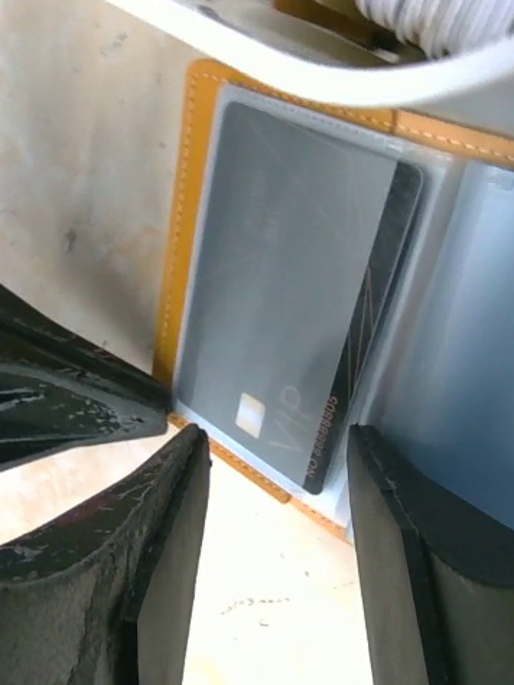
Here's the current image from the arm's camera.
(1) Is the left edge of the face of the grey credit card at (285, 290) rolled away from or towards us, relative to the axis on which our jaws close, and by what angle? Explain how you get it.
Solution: Normal (right, down, forward): [-0.63, 0.17, -0.76]
Line between the fingertips: [1.00, 0.01, -0.05]
Result: 36° away from us
